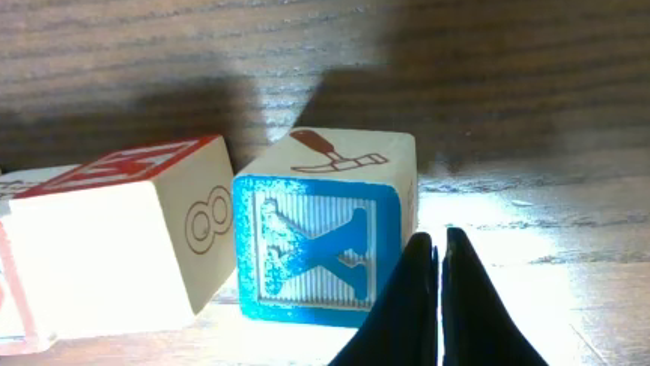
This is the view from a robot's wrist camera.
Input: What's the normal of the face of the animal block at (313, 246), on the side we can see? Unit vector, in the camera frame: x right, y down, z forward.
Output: (-0.28, 0.29, -0.92)
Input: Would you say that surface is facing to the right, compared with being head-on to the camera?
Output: Nope
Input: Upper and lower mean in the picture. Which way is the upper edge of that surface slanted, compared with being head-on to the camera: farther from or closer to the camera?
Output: Closer
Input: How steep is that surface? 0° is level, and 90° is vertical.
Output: 6°
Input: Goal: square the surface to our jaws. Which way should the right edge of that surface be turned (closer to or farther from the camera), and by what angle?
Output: Turn it farther from the camera by 4°
